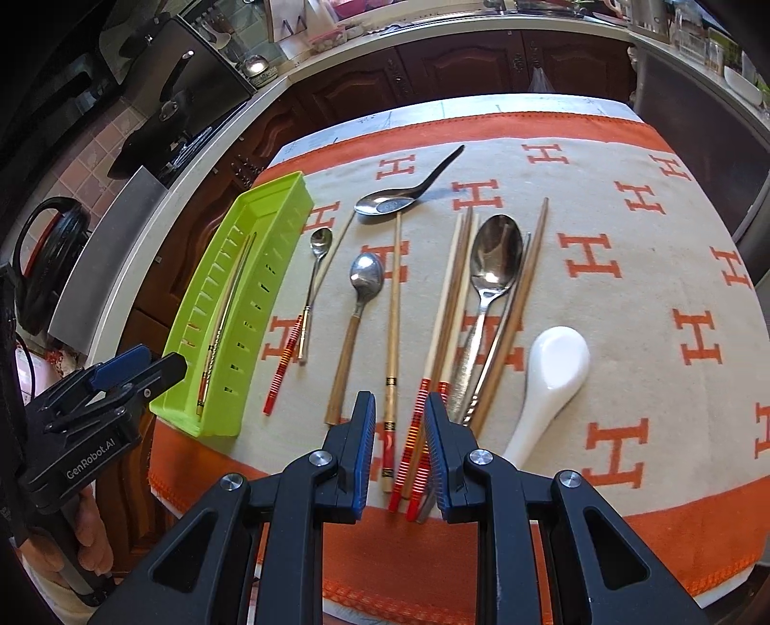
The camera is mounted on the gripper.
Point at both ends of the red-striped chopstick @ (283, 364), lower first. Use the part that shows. (265, 415) and (302, 315)
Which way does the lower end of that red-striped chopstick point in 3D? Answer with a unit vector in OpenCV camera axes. [-0.30, 0.89, -0.35]
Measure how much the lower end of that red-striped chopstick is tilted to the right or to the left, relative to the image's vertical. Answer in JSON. {"direction": "left", "degrees": 20}
